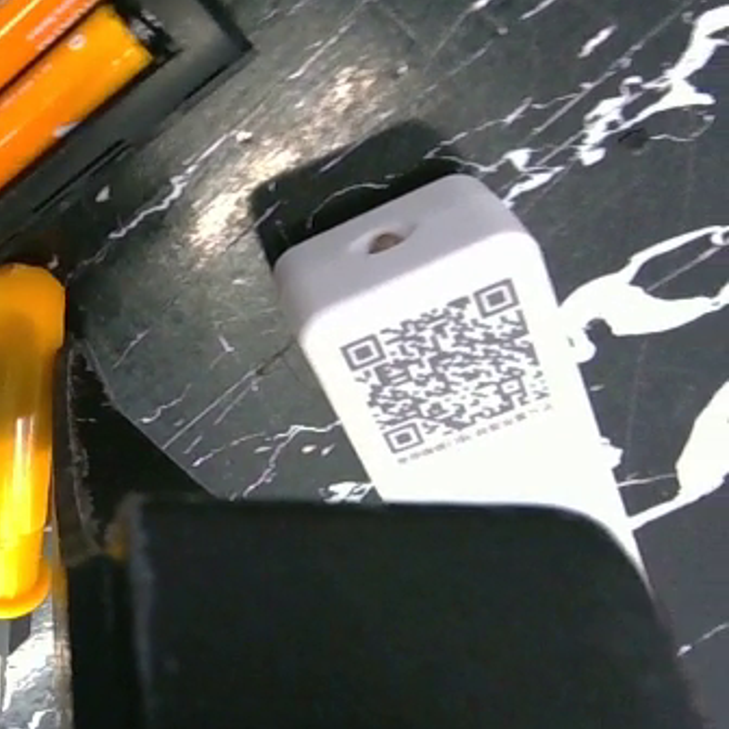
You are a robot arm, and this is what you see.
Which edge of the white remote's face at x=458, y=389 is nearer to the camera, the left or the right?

The left edge

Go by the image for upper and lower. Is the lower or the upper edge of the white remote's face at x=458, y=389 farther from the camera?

The lower edge

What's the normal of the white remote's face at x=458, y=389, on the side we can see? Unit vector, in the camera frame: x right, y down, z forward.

x=0.29, y=0.63, z=-0.72

